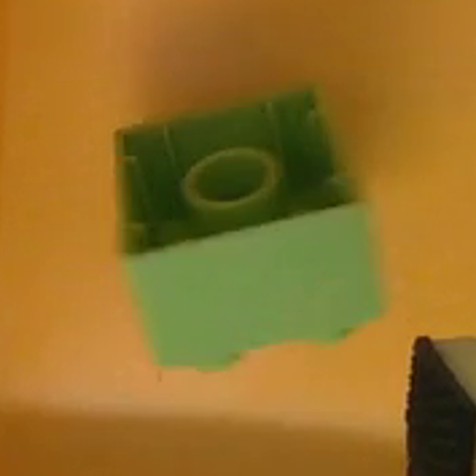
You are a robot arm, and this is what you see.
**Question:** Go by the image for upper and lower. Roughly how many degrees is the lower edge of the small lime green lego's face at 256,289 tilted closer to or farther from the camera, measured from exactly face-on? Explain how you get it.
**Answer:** Normal (right, down, forward): [0.03, 0.44, -0.90]
Result: 29 degrees farther from the camera

